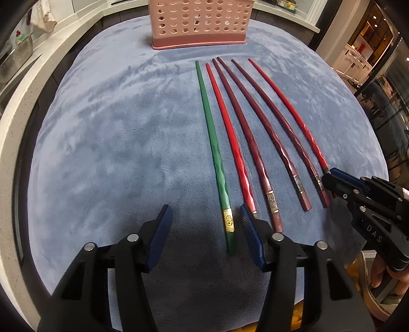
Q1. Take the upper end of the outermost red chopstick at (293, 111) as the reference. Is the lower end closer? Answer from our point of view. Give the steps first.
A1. Ends: lower (326, 172); upper (248, 58)
Axis, upper to lower (right, down, forward): x=0.36, y=0.89, z=-0.29
Result: Yes

